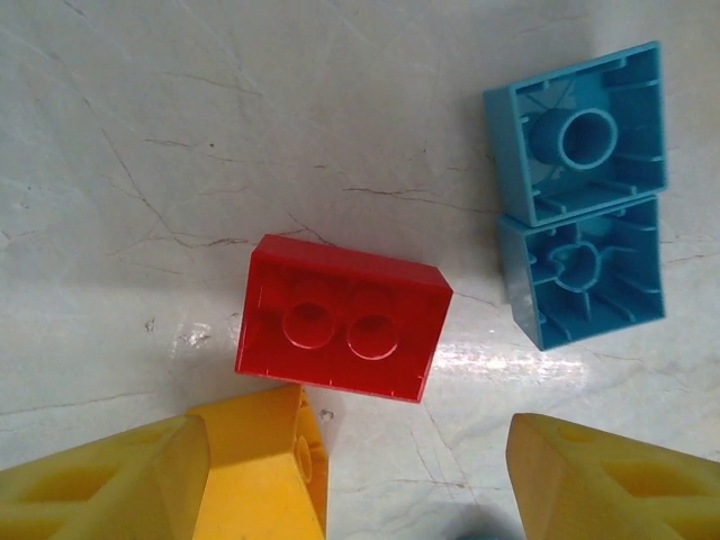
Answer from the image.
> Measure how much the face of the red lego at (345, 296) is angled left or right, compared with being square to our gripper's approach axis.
Right by 3°
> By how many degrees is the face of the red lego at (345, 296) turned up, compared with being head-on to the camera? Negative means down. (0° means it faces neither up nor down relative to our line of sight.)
-21
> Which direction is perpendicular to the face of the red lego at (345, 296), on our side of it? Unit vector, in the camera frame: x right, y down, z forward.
[0.06, 0.30, -0.95]
